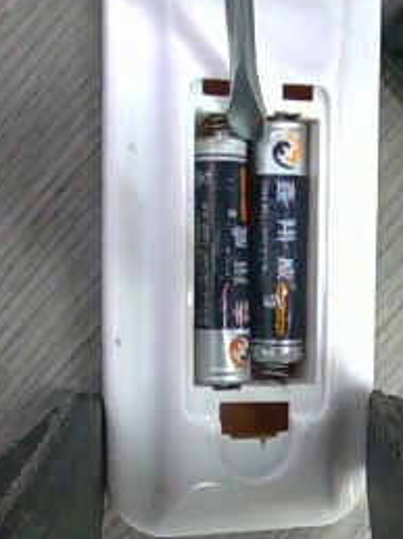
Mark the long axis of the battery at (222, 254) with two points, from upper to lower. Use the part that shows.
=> (218, 117) and (225, 387)
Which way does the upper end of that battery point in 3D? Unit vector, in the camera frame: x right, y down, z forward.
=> x=-0.03, y=-1.00, z=-0.06
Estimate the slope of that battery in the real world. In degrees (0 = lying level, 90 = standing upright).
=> 2°
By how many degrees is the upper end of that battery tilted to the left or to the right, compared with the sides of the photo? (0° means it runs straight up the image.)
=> left by 1°
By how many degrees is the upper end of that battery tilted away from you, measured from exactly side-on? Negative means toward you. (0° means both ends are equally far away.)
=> -3
